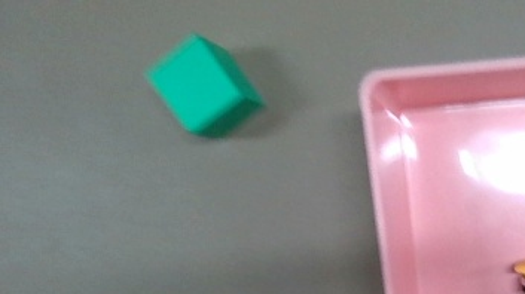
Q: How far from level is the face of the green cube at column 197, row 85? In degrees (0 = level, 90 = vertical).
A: 1 degree
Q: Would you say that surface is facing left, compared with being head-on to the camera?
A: yep
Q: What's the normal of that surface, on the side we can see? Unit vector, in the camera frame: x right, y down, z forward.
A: x=-0.34, y=-0.03, z=-0.94
